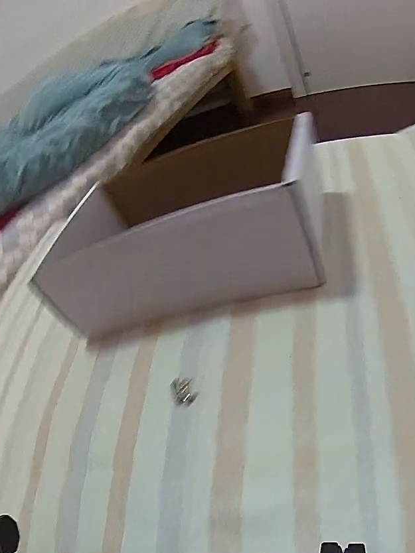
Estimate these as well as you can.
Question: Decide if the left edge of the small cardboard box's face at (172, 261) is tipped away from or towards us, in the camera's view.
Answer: Away

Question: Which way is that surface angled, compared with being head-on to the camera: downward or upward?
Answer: Down

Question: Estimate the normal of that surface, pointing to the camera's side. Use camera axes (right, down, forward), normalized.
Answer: x=-0.17, y=0.66, z=-0.74

